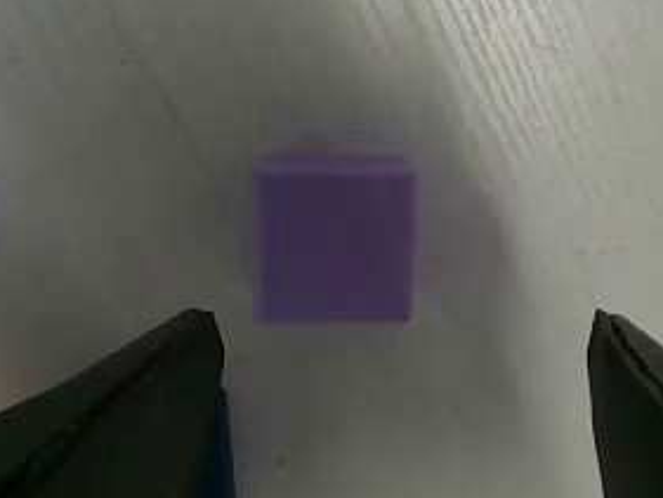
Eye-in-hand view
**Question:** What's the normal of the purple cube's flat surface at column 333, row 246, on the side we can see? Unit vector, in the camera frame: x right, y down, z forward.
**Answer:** x=0.01, y=0.31, z=-0.95

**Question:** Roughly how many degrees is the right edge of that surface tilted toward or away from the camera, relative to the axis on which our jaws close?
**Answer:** 7° away

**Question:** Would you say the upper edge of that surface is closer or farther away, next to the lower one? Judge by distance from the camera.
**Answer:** closer

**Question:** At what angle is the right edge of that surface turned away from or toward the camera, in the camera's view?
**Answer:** 1° away

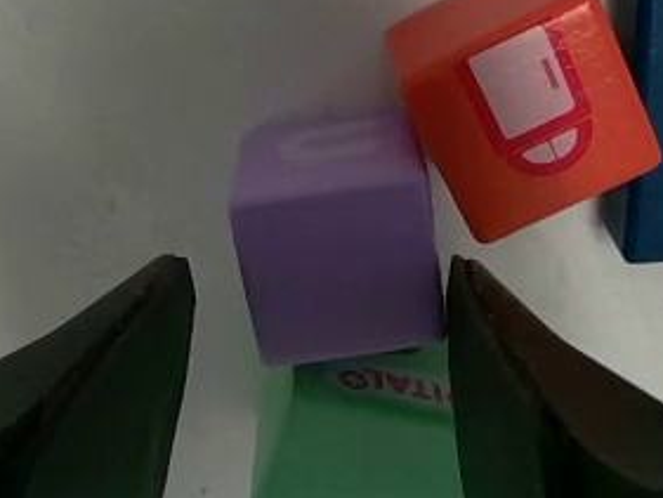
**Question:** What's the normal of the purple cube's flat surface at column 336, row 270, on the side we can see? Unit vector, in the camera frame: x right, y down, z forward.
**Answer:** x=0.00, y=0.42, z=-0.91

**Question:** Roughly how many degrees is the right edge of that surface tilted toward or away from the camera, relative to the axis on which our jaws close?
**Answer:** 2° away

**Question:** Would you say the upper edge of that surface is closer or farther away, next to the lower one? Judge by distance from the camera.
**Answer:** closer

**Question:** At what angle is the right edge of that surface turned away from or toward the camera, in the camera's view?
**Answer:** 0°

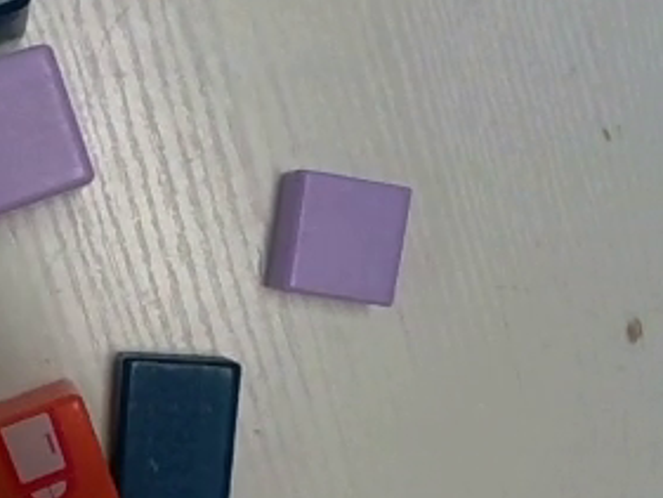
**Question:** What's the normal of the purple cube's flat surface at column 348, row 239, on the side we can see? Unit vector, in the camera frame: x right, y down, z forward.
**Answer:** x=0.33, y=-0.01, z=-0.95

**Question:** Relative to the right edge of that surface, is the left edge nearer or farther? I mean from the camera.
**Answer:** nearer

